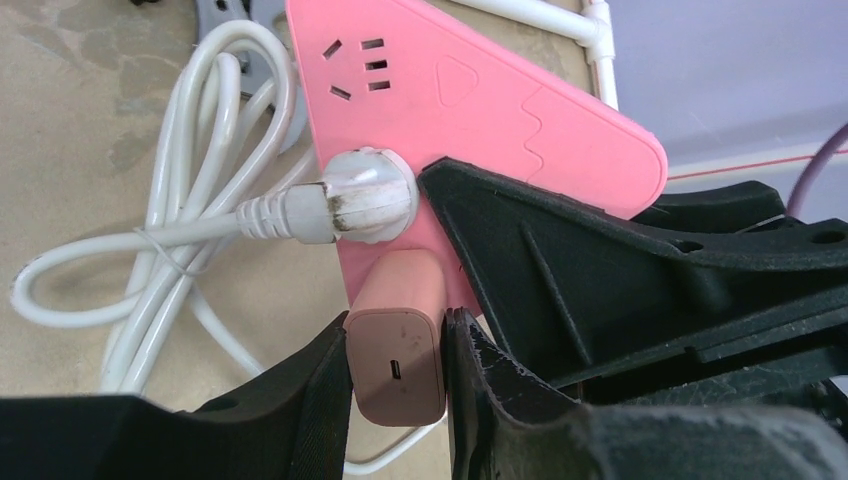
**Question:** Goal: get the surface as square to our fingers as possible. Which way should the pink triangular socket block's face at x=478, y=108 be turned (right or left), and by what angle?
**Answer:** turn it right by 14 degrees

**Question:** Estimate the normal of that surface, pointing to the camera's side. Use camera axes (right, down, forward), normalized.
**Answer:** [-0.21, 0.32, -0.92]

